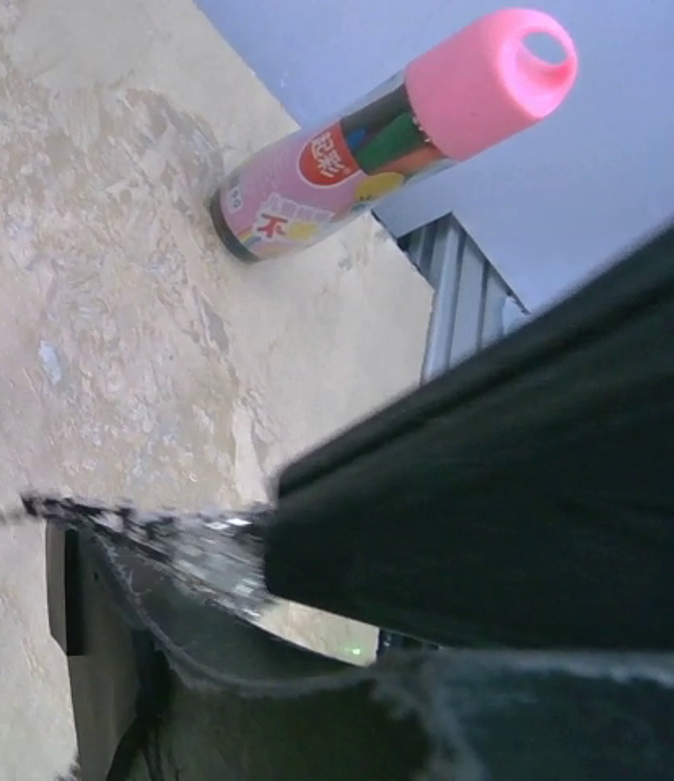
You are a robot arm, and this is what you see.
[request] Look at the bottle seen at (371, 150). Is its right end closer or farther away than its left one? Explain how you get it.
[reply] Ends: right (567, 32); left (221, 240)
Axis, left to right (right, down, forward): (0.82, -0.30, -0.48)
Result: closer
